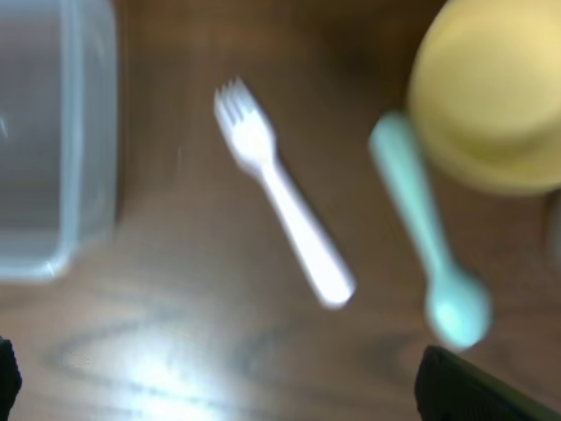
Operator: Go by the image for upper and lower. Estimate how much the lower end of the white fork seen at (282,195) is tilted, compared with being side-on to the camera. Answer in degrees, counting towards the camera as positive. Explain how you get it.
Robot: Ends: lower (344,305); upper (222,88)
Axis, upper to lower (right, down, forward): (0.49, 0.87, 0.05)
Result: -1
